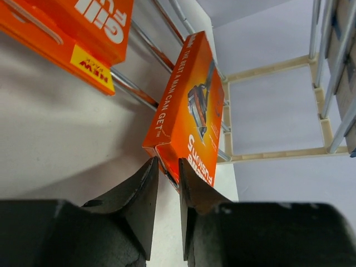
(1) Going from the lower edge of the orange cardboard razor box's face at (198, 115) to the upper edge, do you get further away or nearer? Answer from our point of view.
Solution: Further away
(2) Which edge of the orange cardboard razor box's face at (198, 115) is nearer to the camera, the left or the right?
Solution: Left
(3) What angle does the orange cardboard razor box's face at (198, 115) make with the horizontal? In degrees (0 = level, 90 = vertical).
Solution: 1 degree
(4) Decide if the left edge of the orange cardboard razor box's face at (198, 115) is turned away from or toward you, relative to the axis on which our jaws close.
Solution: Toward
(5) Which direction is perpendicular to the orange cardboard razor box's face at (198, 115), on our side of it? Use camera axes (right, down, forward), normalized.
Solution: x=0.89, y=-0.11, z=-0.44
